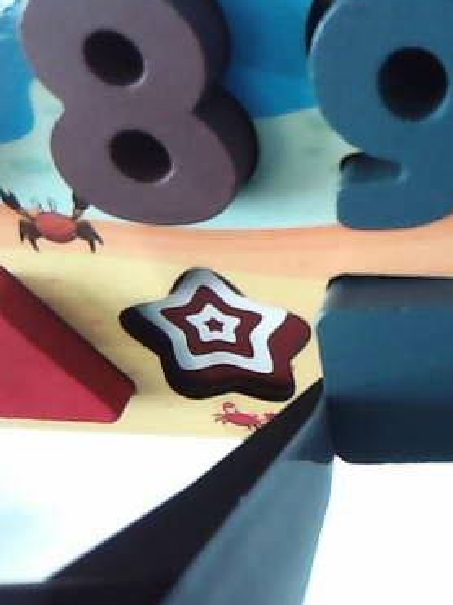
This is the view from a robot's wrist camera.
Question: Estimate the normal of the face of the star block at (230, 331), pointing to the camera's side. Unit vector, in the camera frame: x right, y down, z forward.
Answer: [-0.30, 0.64, -0.71]

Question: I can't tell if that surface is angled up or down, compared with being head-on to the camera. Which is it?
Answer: down

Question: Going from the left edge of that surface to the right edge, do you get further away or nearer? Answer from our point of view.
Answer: nearer

